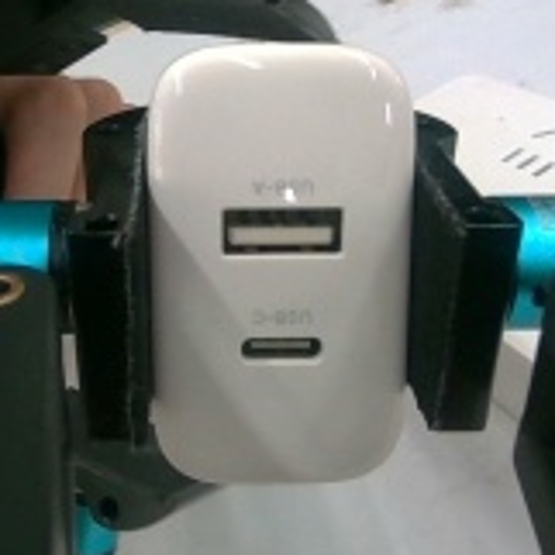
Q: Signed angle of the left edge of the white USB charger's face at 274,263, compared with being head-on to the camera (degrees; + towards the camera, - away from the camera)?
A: 4
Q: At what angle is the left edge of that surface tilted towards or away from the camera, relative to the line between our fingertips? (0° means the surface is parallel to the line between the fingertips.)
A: Away from the camera by 2 deg.
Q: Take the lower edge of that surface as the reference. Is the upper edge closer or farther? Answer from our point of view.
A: Closer.
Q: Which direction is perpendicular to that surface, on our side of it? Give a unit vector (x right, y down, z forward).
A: [0.06, 0.23, -0.97]
